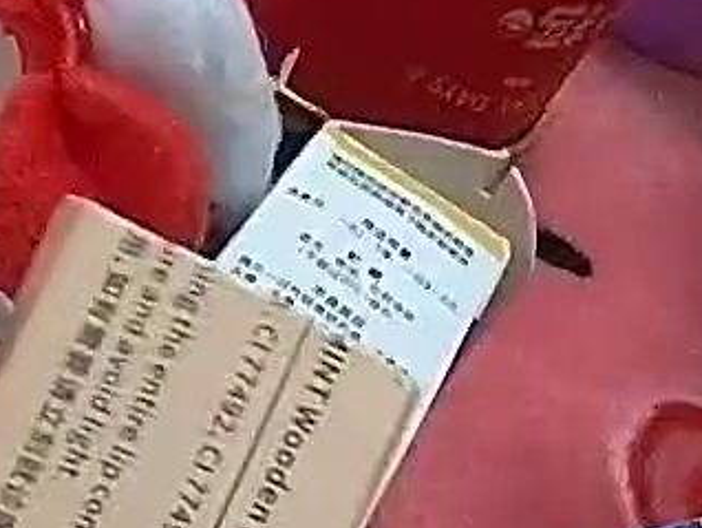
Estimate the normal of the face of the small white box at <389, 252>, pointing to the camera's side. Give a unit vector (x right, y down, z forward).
[0.53, -0.55, -0.64]
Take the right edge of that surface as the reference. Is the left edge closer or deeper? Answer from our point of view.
Closer.
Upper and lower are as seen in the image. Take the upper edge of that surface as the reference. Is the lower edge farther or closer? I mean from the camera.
Closer.
